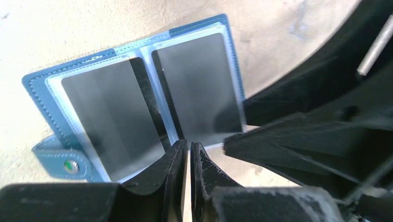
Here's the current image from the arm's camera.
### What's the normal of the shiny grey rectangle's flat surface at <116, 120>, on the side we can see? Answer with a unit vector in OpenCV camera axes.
[0.44, 0.19, -0.88]

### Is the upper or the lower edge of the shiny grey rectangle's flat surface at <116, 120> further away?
The lower edge

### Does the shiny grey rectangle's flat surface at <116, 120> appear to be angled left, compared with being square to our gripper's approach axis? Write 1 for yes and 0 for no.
0

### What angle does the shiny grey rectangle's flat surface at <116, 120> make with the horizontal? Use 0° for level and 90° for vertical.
1°

